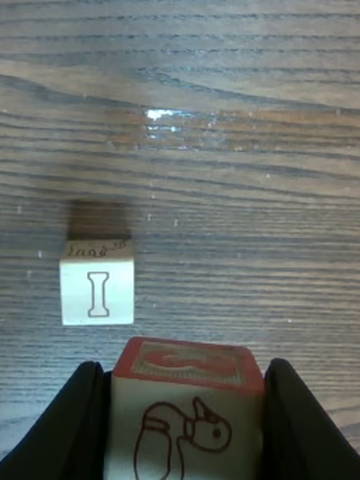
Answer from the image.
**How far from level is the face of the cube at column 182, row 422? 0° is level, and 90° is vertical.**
21 degrees.

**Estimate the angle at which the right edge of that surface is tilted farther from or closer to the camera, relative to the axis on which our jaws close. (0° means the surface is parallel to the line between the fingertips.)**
0 degrees.

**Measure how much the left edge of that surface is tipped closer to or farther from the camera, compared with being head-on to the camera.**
Closer by 1 degree.

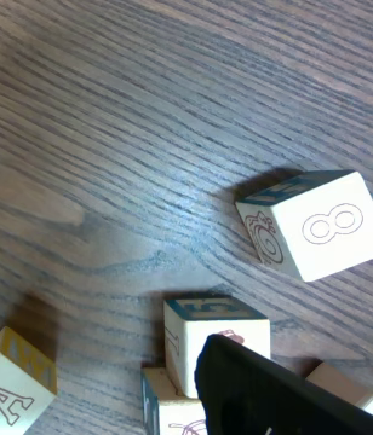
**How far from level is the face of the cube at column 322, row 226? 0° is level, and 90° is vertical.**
4 degrees.

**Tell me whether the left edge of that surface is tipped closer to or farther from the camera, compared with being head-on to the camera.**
Closer.

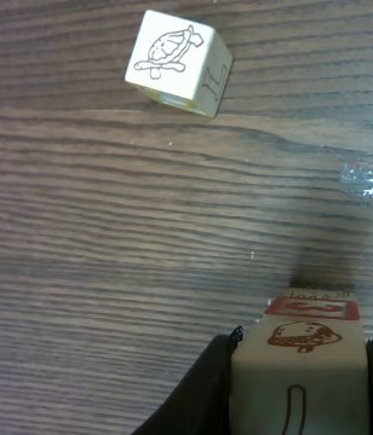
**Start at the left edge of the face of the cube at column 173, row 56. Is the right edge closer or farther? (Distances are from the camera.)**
Closer.

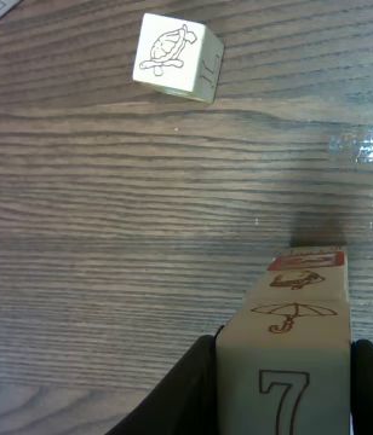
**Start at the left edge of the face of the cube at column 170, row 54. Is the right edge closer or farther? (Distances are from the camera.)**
Closer.

